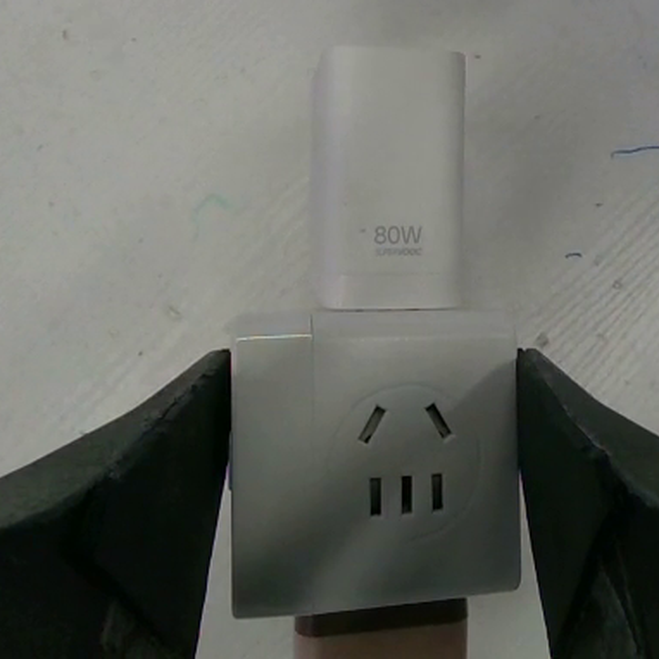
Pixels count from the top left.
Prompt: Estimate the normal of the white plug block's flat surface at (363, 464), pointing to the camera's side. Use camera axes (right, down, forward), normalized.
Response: [0.07, 0.03, -1.00]

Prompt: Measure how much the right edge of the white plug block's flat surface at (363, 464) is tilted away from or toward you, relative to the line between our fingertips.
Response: away by 11 degrees

